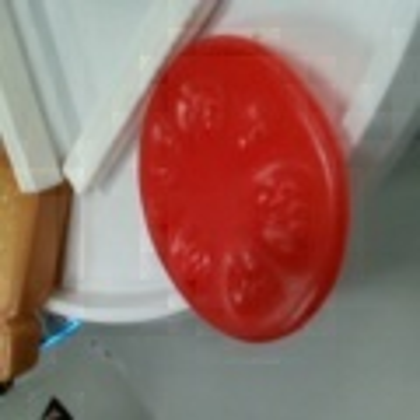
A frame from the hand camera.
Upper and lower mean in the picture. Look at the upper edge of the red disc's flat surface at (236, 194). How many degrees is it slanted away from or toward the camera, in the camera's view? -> 8 degrees toward the camera.
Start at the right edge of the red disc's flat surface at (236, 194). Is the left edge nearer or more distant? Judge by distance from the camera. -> More distant.
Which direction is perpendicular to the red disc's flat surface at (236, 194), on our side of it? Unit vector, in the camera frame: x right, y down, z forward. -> (-0.74, 0.12, -0.67)
